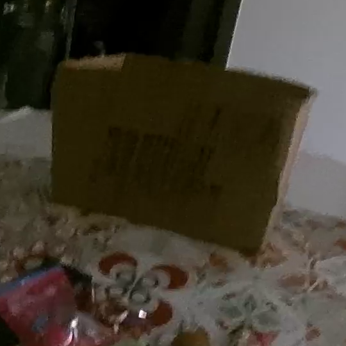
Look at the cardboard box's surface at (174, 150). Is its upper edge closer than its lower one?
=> yes
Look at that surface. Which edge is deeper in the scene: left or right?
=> left
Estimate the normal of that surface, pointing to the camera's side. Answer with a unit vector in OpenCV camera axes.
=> [-0.38, 0.31, -0.87]
